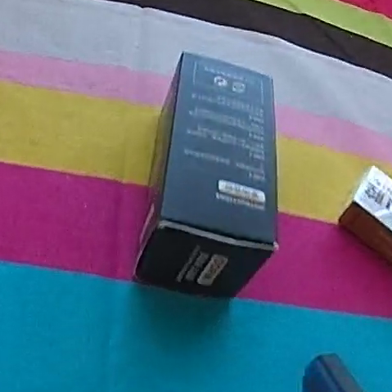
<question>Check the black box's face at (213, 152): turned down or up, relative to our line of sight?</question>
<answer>up</answer>
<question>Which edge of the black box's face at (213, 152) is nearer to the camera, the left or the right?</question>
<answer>the left edge</answer>
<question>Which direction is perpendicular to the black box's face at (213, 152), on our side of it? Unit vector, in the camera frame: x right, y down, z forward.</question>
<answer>(0.26, -0.56, -0.79)</answer>
